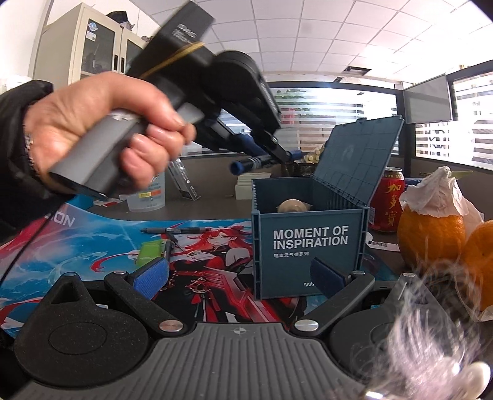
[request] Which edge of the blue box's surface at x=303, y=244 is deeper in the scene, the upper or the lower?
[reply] lower
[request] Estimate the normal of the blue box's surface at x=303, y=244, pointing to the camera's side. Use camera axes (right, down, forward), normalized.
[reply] (-0.04, 0.24, -0.97)
